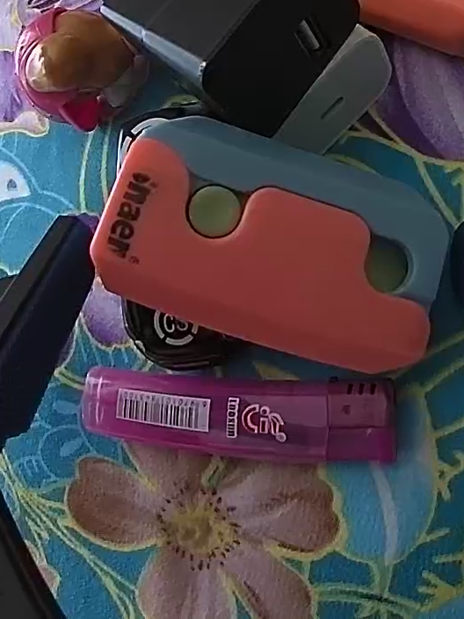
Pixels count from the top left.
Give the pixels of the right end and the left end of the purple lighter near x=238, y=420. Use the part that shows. x=397, y=424 and x=81, y=396
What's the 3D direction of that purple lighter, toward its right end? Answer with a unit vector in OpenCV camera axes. (0.90, 0.00, -0.43)
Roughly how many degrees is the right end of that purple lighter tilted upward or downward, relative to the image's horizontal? Downward by 5°.
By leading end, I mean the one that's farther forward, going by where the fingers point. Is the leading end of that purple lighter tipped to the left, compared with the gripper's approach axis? Yes.
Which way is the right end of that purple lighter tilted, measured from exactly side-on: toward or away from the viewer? Toward the viewer.
